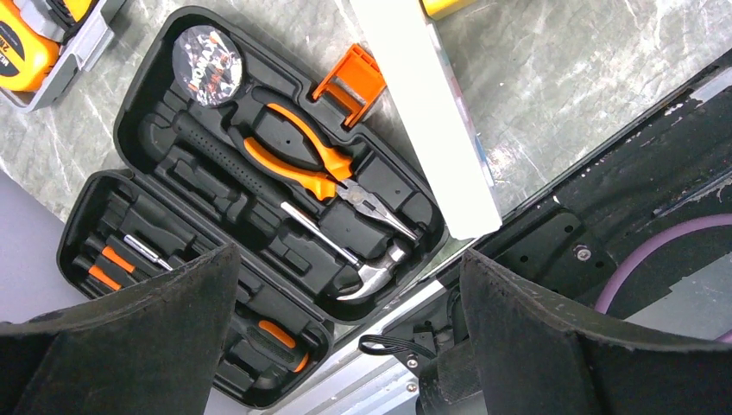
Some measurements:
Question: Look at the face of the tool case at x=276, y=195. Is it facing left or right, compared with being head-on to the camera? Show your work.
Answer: Normal (right, down, forward): (-0.16, 0.38, -0.91)
Result: Left.

